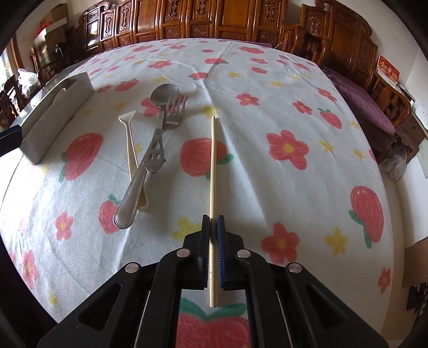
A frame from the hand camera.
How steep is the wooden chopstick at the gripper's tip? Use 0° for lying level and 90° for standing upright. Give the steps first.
Ends: upper column 213, row 116; lower column 213, row 307
Axis, lower to upper (right, down, forward): [0.00, -0.82, 0.57]
Up: [0.03, -0.53, -0.85]
Result: 3 degrees
